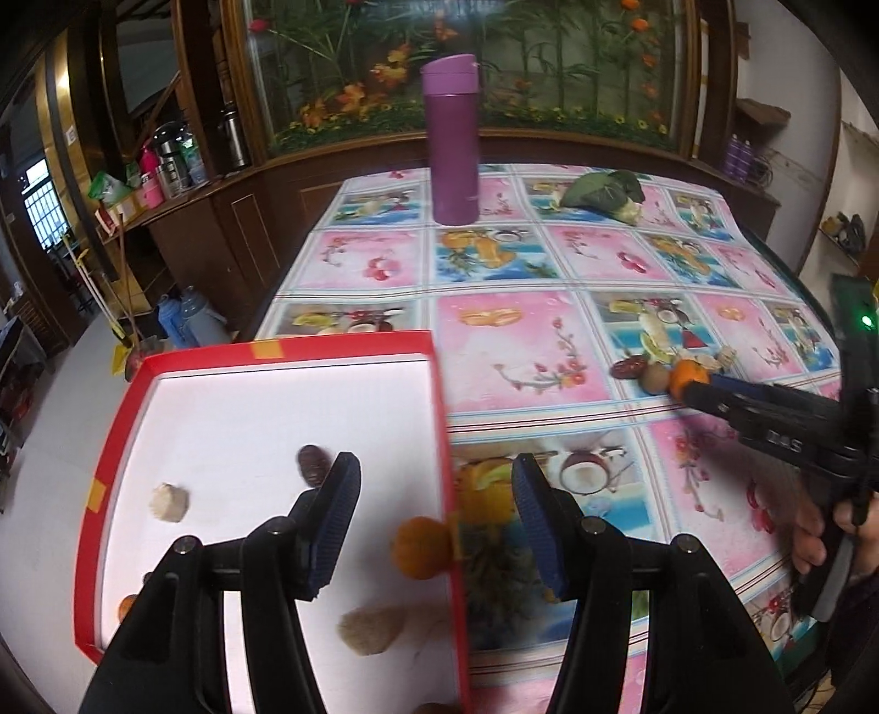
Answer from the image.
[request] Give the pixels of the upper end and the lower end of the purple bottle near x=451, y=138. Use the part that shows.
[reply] x=445, y=54 and x=456, y=225
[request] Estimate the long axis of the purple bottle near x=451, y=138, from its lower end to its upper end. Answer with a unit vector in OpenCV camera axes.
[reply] (-0.06, -0.67, -0.74)
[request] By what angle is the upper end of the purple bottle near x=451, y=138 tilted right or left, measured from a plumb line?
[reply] 0°
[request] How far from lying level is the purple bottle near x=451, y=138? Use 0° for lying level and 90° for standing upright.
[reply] 89°
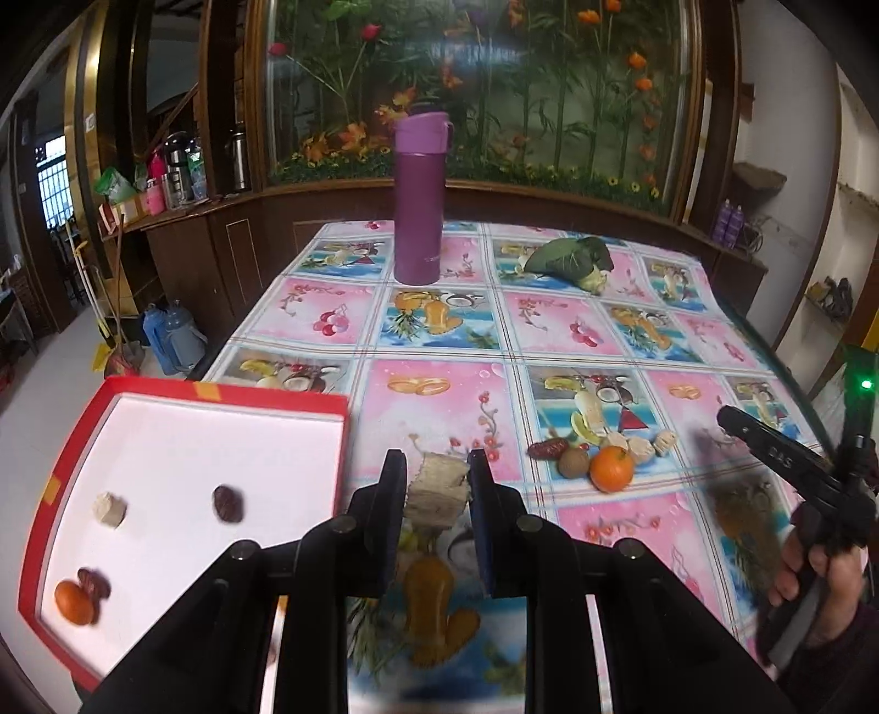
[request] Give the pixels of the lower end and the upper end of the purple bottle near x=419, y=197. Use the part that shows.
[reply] x=417, y=285 and x=422, y=111
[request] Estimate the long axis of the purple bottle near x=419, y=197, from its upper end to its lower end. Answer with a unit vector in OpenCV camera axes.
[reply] (-0.05, 0.76, 0.65)
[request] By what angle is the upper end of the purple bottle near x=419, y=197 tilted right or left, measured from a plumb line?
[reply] 0°
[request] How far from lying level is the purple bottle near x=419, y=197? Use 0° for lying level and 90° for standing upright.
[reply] 89°
